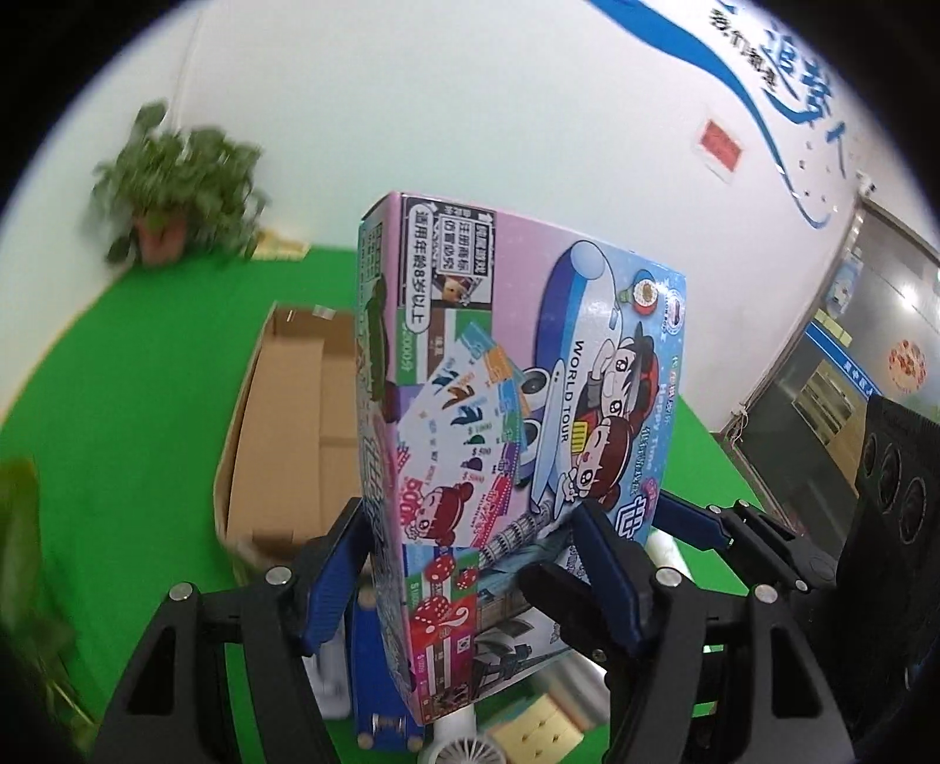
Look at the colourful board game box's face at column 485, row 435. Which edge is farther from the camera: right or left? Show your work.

Normal (right, down, forward): (0.48, 0.14, -0.87)
Result: The right edge

